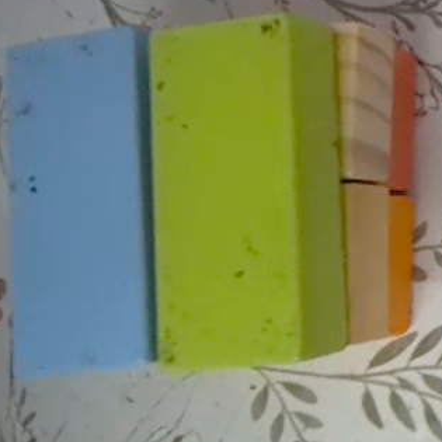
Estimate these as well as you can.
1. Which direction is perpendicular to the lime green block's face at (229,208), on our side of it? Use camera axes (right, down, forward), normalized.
(-0.63, -0.01, -0.78)
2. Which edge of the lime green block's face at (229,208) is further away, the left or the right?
The left edge
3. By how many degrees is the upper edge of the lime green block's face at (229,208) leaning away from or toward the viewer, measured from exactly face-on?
1° away from the viewer
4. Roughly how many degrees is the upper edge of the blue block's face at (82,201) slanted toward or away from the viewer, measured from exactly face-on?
3° away from the viewer
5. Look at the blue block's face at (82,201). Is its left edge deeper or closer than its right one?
Deeper
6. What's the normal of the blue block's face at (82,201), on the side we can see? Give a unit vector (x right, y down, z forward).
(-0.63, -0.02, -0.78)
